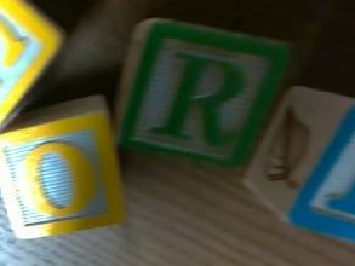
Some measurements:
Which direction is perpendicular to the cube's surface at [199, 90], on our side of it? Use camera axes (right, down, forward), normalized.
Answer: (0.20, 0.22, -0.96)
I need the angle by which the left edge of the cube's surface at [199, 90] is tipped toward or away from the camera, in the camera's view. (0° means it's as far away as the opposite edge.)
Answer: Toward the camera by 14 degrees
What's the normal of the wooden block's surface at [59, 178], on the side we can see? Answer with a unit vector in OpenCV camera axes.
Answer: (0.19, 0.28, -0.94)
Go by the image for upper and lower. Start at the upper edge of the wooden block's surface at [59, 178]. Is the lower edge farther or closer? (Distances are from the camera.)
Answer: Farther
